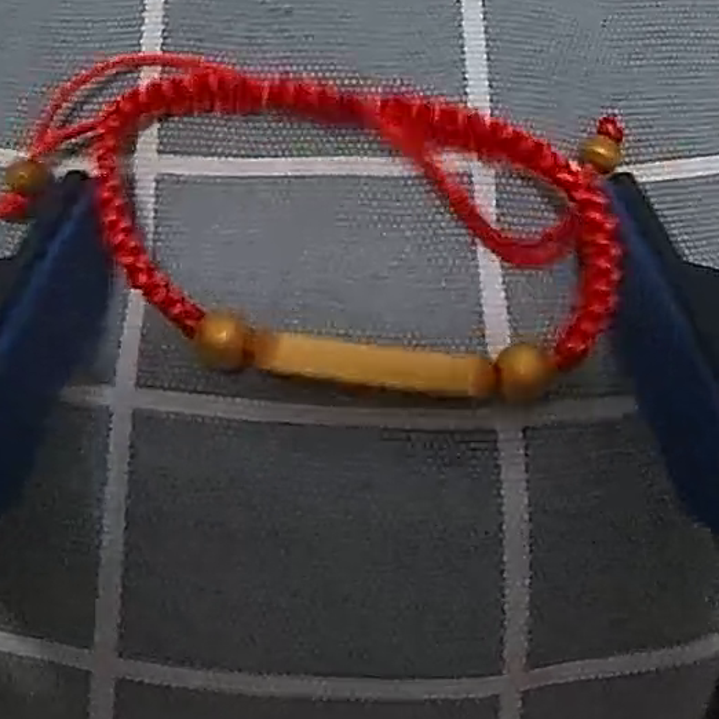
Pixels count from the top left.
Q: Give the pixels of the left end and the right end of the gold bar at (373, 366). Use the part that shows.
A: (250, 347) and (498, 379)
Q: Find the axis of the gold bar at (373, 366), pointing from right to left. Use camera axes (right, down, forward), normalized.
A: [-0.99, -0.14, -0.04]
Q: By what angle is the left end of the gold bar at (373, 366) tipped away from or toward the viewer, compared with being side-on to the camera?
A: 3° toward the viewer
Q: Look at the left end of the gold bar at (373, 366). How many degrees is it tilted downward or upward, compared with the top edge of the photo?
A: 7° upward
